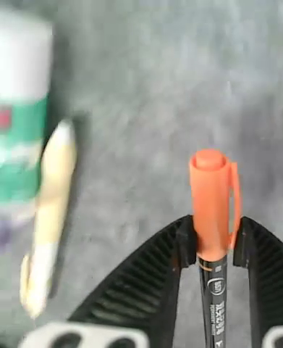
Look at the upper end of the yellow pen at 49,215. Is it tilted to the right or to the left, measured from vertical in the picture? to the right
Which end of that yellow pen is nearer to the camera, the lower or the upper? the upper end
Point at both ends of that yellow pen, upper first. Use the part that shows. 68,121 and 30,318
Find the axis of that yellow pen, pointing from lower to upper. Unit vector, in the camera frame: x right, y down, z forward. (0.27, -0.71, -0.65)
